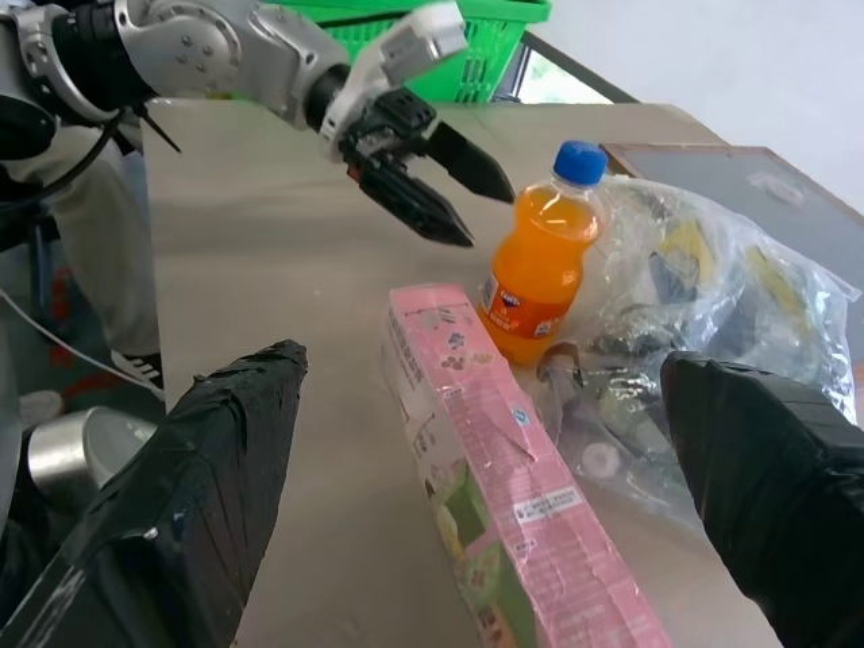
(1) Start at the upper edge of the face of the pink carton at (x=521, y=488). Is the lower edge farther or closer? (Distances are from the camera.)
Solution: Closer
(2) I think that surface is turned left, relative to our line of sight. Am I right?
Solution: No
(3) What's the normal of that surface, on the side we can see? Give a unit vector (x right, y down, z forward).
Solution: [0.11, -0.67, -0.73]
